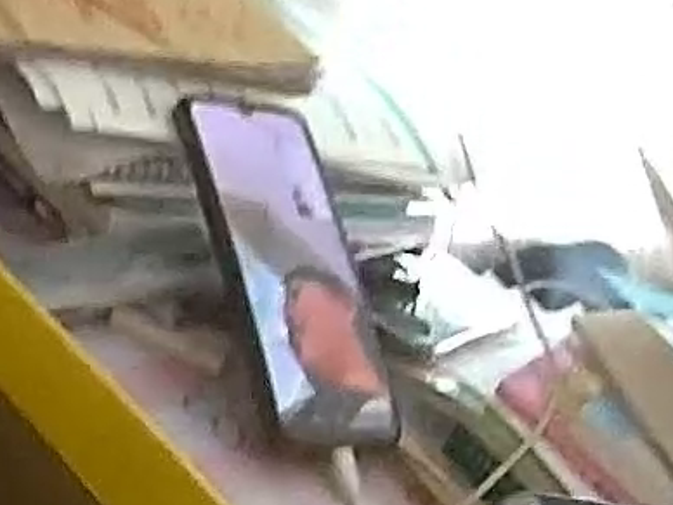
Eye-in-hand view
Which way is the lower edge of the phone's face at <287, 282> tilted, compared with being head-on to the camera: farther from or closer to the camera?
Closer to the camera
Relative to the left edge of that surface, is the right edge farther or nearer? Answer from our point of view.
Farther
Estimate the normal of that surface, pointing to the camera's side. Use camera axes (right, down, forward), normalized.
[0.60, -0.47, -0.65]
